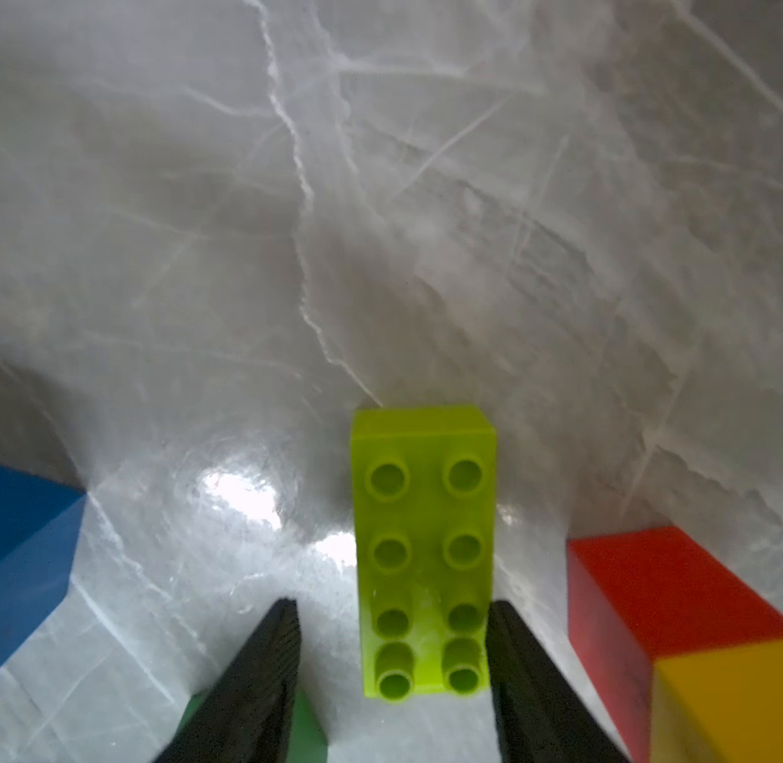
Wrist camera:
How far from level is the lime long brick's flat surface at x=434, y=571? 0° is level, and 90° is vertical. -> 5 deg.
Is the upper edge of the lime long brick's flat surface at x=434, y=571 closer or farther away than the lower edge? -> Closer.
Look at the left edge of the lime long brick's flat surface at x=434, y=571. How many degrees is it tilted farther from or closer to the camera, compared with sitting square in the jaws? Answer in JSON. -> {"direction": "closer", "degrees": 4}
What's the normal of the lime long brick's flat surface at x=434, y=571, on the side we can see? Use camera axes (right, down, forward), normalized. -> [0.07, 0.15, -0.99]
